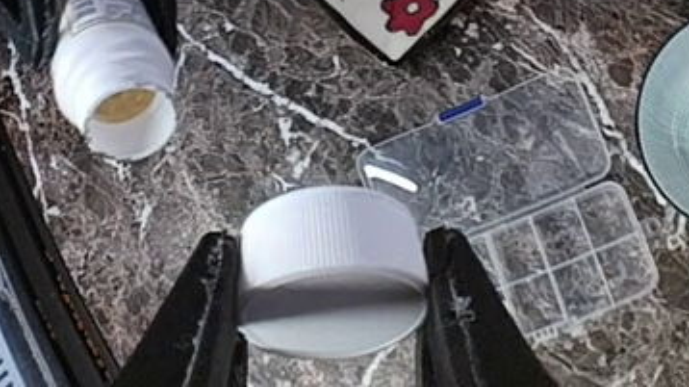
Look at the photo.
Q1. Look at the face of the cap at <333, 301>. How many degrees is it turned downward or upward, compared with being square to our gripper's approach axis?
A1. 0 deg

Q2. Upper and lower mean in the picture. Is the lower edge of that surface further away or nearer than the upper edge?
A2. further away

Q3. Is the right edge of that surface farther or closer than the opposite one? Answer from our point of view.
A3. farther

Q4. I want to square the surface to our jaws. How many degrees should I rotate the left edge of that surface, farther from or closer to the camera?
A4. turn it farther from the camera by 5 deg

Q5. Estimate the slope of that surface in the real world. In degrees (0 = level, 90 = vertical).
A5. 64 deg

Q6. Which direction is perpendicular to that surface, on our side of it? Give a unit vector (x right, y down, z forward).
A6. [0.10, 0.75, -0.65]

